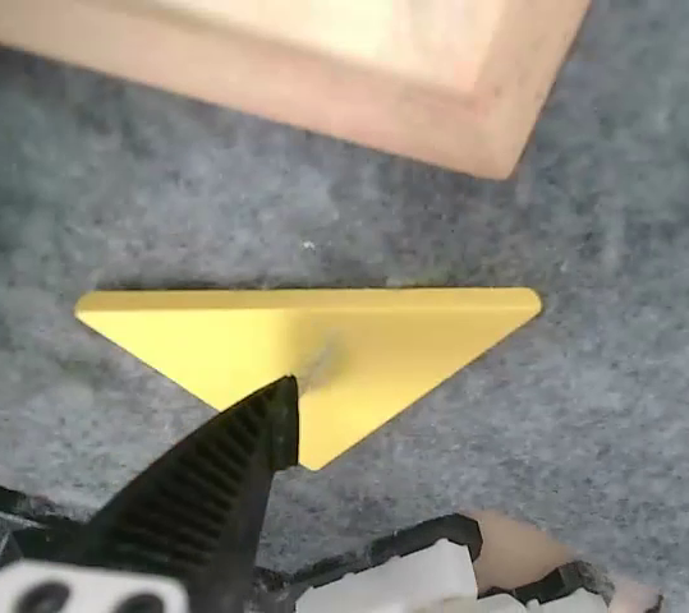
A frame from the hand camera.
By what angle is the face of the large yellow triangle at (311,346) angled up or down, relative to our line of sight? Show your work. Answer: Normal (right, down, forward): (0.02, 0.60, -0.80)
Result: 41 degrees down.
